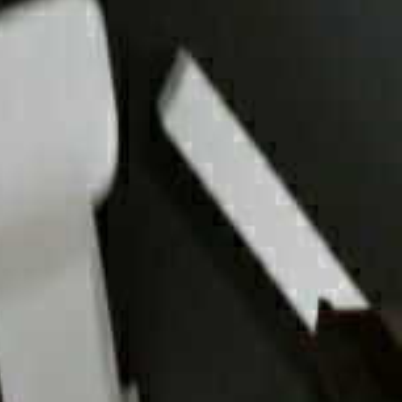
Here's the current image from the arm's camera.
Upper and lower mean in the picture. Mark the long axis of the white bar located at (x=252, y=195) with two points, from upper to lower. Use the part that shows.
(x=168, y=78) and (x=352, y=334)
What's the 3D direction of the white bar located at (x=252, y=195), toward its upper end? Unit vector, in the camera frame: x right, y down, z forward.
(-0.74, -0.57, -0.36)
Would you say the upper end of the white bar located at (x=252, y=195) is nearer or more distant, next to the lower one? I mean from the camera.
Nearer
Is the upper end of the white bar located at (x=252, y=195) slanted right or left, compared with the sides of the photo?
Left
